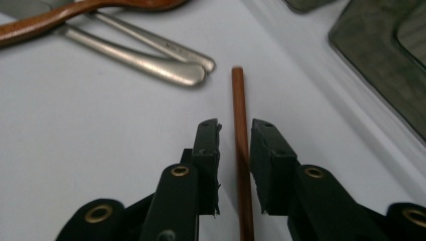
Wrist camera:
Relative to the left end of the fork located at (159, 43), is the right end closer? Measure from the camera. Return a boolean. True
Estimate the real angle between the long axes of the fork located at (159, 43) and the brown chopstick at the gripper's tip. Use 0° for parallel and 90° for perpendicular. 61 degrees.
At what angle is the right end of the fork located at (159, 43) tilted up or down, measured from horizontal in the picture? 24 degrees down.
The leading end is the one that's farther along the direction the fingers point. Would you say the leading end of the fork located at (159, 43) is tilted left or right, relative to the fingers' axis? Left.
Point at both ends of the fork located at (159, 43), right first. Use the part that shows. (214, 67) and (95, 14)
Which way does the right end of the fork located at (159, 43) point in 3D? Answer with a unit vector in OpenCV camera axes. [0.88, 0.44, -0.17]
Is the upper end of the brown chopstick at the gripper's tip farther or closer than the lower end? Farther.
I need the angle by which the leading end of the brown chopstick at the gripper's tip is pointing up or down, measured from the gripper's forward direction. 49 degrees up.
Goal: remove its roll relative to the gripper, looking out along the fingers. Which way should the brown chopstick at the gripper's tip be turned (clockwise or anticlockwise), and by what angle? Turn it 1 degree clockwise.
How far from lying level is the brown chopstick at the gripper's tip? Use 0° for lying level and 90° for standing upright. 1 degree.
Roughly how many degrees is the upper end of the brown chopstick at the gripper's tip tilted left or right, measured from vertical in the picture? 4 degrees left.
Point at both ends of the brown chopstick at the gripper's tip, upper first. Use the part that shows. (236, 66) and (247, 240)
